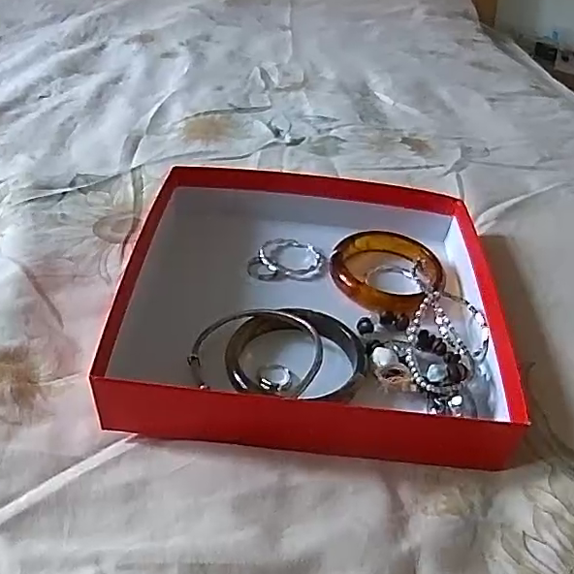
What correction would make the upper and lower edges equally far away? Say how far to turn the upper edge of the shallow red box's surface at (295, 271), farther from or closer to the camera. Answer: Turn it 54 degrees closer to the camera
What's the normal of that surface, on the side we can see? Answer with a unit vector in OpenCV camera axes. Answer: (0.05, -0.79, -0.61)
